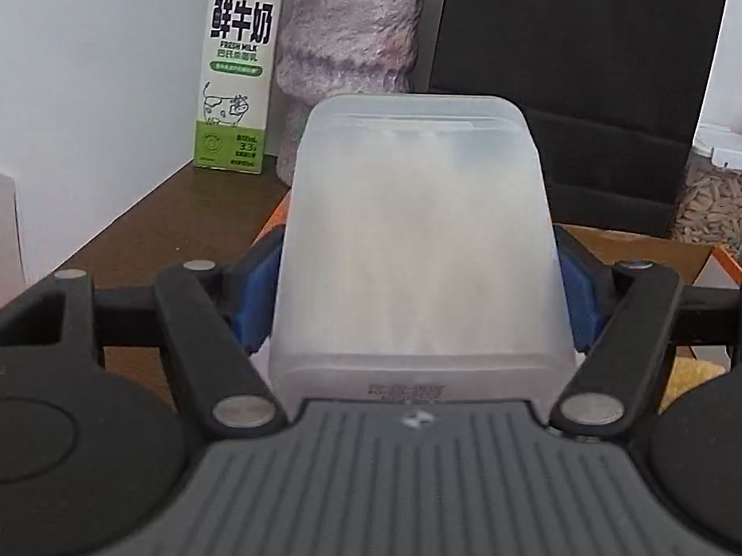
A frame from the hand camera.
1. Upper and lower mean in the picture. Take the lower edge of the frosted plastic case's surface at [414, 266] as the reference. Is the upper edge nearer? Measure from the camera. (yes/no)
no
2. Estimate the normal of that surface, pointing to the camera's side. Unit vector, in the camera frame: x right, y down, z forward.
[-0.01, -0.45, -0.90]
